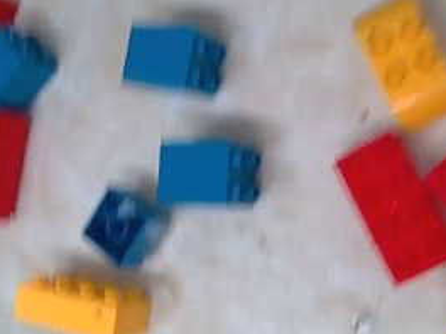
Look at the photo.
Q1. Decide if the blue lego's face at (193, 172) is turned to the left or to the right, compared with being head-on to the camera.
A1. Left.

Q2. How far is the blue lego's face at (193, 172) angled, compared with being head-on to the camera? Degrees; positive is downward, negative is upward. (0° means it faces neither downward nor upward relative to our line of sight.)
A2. -5

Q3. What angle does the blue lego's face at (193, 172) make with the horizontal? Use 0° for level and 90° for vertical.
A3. 0°.

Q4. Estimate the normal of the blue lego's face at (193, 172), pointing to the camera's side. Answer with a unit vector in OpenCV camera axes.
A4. [-0.45, -0.08, -0.89]

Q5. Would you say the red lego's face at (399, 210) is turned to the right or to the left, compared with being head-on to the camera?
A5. Left.

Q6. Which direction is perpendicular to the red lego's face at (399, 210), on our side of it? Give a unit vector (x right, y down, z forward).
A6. [-0.46, -0.09, -0.88]

